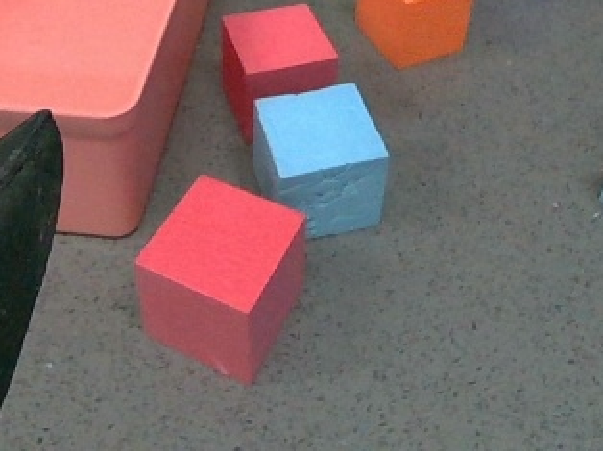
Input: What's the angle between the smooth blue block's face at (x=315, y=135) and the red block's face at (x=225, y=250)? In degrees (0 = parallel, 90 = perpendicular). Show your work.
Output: Normal (right, down, forward): (0.02, -0.62, -0.78)
Other normal: (0.04, -0.61, -0.79)
Result: 2°
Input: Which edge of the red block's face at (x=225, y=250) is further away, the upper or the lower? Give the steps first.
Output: Normal (right, down, forward): (0.04, -0.61, -0.79)
Result: upper
